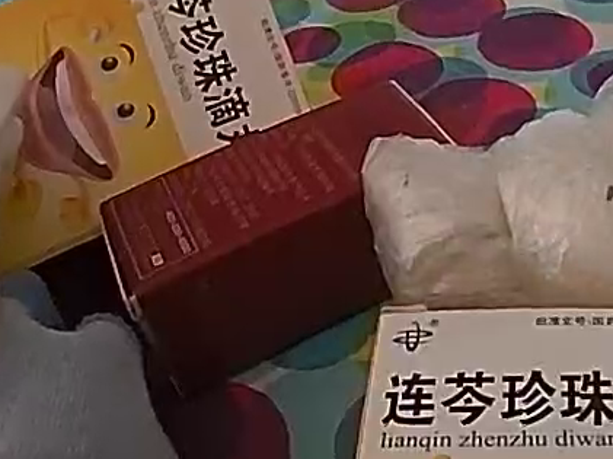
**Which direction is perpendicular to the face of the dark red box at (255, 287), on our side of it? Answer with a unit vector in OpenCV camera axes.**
(0.38, 0.55, -0.74)

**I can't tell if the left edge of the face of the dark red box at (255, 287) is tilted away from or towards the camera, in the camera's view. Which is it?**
towards

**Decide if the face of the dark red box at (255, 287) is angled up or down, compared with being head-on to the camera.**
down

